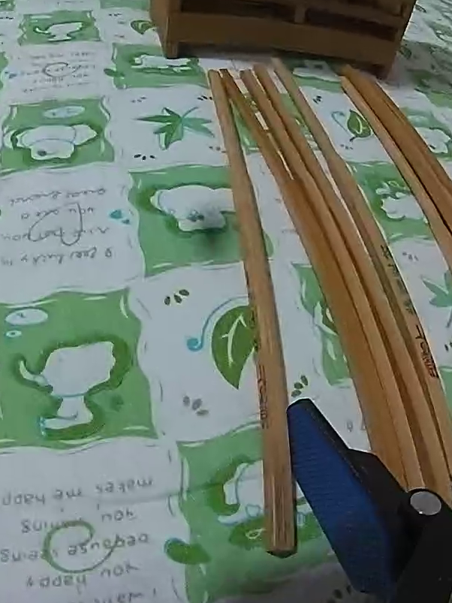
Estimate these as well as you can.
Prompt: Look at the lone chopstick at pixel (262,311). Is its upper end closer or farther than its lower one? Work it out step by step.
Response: Ends: upper (214,69); lower (279,556)
Axis, lower to upper (right, down, forward): x=-0.09, y=-0.87, z=0.48
Result: Farther.

